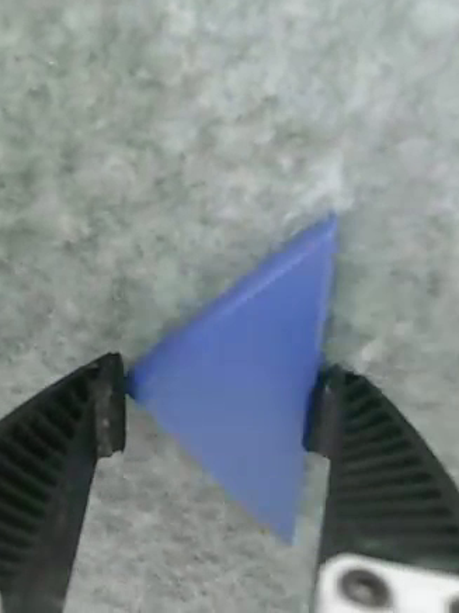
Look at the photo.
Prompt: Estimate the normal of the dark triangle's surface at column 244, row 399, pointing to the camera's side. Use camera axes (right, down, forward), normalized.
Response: (-0.02, 0.47, -0.88)

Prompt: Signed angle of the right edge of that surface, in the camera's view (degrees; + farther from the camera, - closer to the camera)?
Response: 0

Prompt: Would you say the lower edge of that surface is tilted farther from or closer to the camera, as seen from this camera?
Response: farther from the camera

